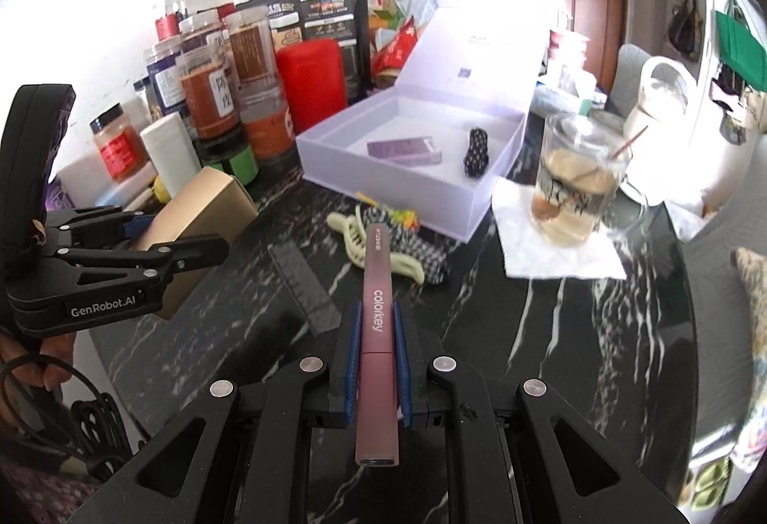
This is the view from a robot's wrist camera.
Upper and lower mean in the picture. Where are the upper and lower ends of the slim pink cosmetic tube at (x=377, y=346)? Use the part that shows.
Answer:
(x=378, y=223) and (x=376, y=466)
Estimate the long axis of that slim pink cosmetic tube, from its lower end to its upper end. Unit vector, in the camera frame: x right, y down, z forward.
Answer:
[-0.01, -0.58, 0.81]
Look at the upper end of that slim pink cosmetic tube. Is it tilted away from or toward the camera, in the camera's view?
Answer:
away
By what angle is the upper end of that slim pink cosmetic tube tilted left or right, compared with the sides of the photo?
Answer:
right by 1 deg
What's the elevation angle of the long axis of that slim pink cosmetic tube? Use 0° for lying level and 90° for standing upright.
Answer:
15 deg
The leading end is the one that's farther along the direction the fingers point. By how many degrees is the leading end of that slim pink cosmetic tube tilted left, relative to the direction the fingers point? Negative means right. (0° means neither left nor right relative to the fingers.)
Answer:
-1
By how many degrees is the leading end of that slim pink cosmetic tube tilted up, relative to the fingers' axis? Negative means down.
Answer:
14
